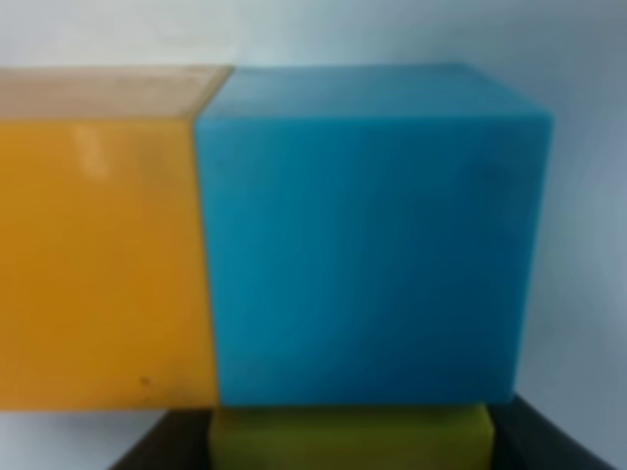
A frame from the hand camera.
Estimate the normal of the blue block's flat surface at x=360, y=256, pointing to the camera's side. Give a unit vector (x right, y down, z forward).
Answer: (0.04, 0.38, -0.93)
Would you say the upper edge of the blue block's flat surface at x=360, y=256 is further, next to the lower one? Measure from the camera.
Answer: no
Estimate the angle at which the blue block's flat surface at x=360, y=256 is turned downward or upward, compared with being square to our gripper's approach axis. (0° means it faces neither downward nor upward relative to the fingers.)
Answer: 0°
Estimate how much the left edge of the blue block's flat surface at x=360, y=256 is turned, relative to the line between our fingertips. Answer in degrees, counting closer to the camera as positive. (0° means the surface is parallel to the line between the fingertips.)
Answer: 2
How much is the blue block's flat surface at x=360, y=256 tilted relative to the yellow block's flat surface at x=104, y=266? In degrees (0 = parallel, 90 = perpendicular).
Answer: 1°
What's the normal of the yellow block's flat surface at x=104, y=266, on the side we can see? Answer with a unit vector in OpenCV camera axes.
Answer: (0.02, 0.38, -0.93)
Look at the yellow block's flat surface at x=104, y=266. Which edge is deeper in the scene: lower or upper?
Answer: lower
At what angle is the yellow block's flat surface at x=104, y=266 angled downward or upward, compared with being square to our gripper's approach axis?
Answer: 0°
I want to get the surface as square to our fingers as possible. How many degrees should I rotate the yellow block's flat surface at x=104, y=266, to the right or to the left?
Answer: turn it left by 1°
